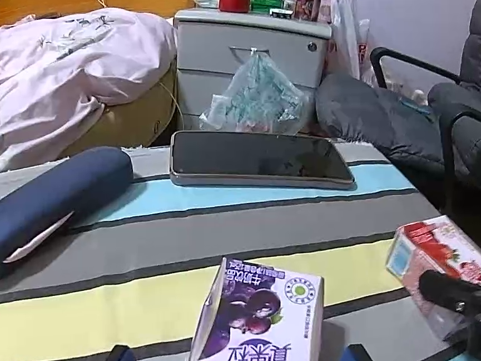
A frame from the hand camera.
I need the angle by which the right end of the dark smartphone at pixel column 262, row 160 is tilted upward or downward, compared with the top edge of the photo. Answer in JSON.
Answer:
{"direction": "down", "degrees": 4}
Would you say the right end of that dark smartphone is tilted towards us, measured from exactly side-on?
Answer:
No
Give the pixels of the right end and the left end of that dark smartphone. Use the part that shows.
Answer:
column 354, row 169 and column 169, row 155
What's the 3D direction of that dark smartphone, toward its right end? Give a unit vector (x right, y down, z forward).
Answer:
(0.99, 0.05, 0.14)
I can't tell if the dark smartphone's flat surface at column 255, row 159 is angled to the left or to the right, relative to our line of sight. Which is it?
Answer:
Right
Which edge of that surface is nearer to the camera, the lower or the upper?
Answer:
The lower edge
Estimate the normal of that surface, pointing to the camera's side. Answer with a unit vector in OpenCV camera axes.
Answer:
(0.13, -0.78, -0.61)
